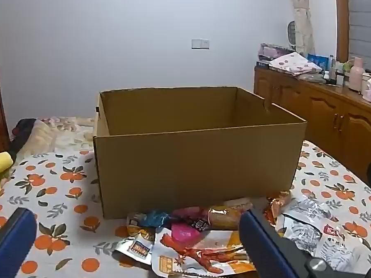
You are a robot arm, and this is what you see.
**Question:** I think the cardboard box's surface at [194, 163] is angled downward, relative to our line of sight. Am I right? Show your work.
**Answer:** Normal (right, down, forward): x=0.29, y=0.42, z=-0.86
Result: yes

